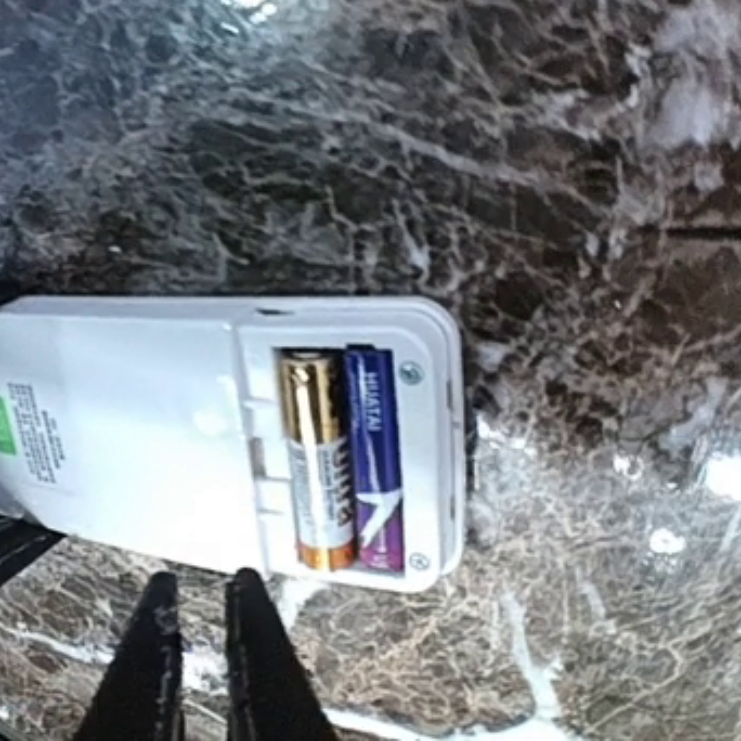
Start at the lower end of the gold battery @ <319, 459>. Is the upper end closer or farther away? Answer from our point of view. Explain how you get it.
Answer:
Ends: upper <307, 349>; lower <330, 570>
Axis, lower to upper (right, down, forward): x=-0.09, y=-0.94, z=-0.34
Result: closer
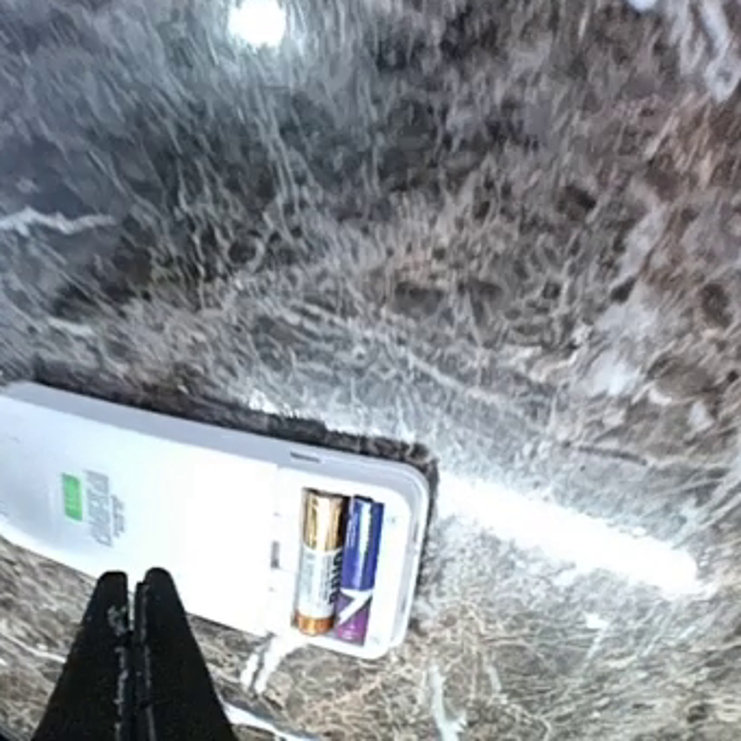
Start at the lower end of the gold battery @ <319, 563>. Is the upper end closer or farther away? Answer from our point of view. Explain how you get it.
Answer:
Ends: upper <326, 491>; lower <311, 634>
Axis, lower to upper (right, down, forward): x=0.06, y=-0.95, z=-0.31
Result: closer
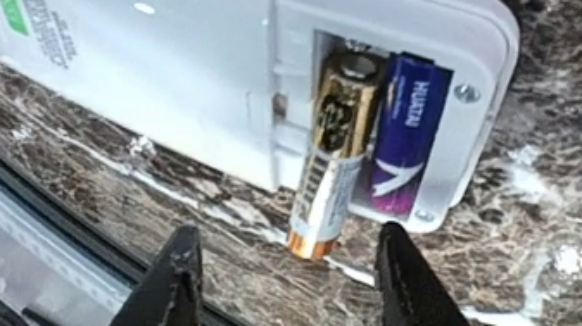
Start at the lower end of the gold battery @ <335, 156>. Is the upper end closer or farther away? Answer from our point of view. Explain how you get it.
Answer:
Ends: upper <358, 52>; lower <310, 259>
Axis, lower to upper (right, down, forward): x=0.12, y=-0.71, z=-0.70
Result: closer
